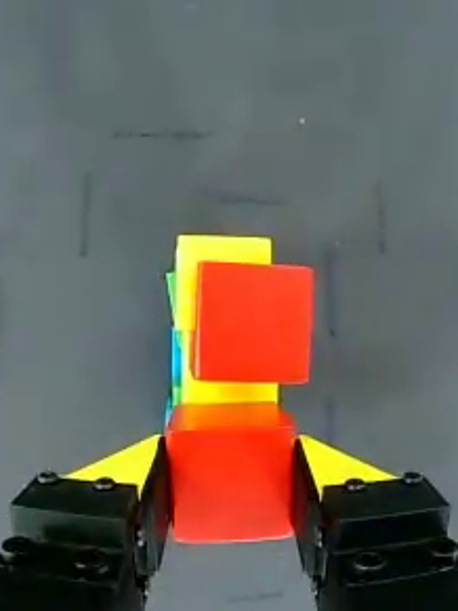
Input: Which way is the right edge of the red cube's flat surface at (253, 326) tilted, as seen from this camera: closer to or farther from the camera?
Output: farther
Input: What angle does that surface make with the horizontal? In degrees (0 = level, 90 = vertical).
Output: 2 degrees
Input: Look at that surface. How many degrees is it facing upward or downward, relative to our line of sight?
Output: 3 degrees down
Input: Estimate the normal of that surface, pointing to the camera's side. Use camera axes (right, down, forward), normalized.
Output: (0.11, 0.01, -0.99)
